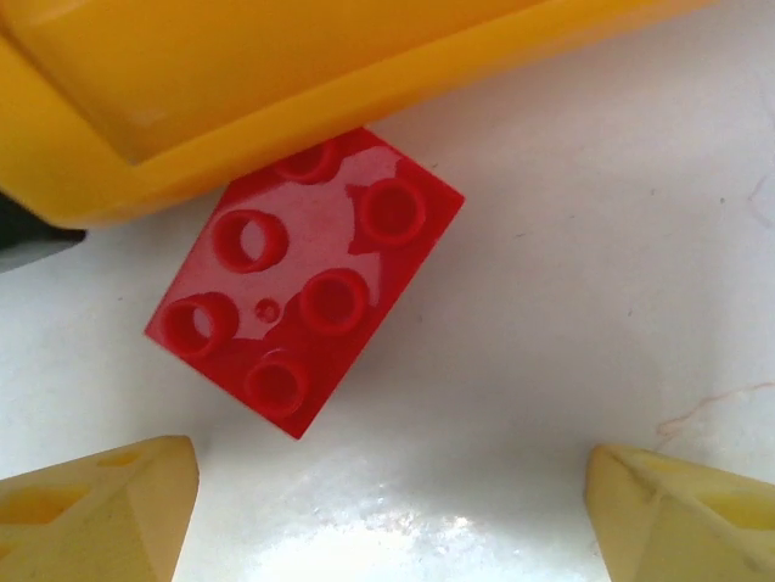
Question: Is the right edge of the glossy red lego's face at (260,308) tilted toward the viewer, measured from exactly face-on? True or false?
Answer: true

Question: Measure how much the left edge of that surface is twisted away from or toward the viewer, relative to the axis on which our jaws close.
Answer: 4° away from the viewer

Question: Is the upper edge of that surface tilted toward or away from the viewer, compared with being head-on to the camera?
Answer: toward the viewer

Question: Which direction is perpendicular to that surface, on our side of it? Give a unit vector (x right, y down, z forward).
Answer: [-0.09, 0.18, -0.98]

